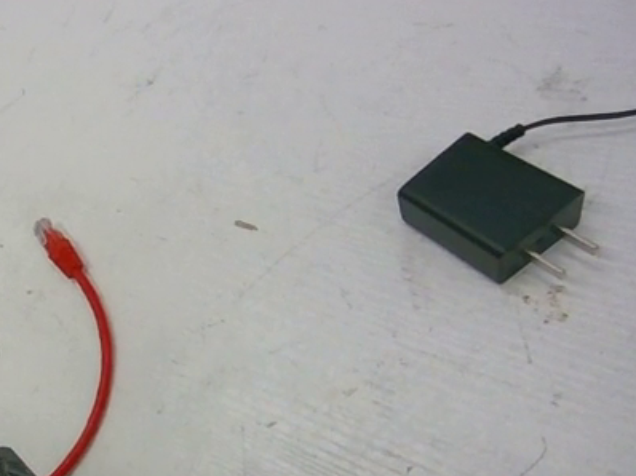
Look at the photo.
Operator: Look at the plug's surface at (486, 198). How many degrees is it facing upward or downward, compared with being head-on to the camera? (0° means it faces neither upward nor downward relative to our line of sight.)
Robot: 30° up
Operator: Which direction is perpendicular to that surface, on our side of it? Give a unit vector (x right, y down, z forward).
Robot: [-0.19, -0.47, -0.86]
